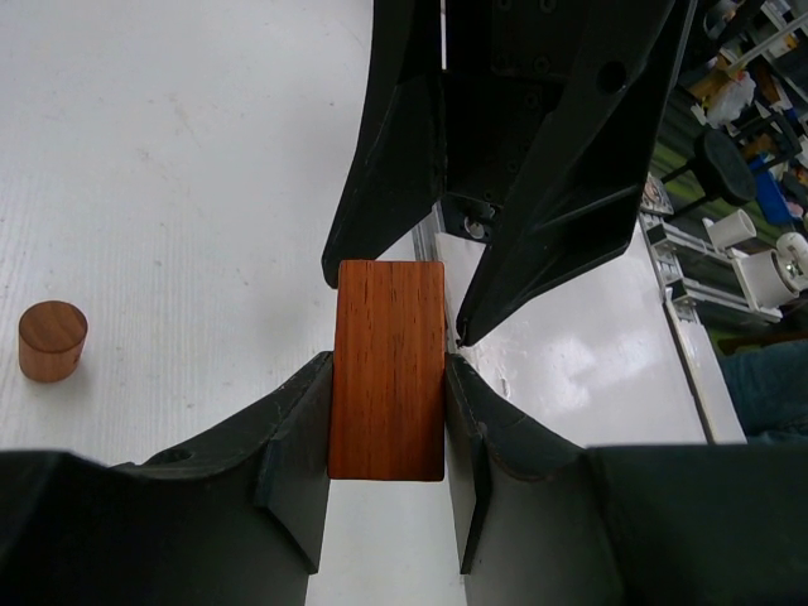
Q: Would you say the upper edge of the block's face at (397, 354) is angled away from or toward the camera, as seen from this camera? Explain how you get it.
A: Normal (right, down, forward): (-0.04, -0.33, -0.94)
Result: away
